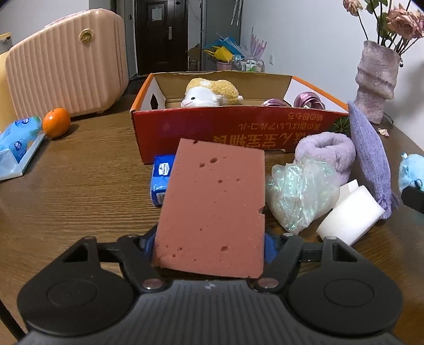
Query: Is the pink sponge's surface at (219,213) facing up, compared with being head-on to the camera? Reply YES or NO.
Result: YES
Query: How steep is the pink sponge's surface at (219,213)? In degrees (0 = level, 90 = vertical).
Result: 19°
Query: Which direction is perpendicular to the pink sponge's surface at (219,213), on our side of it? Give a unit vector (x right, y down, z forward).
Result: x=0.06, y=-0.51, z=-0.86
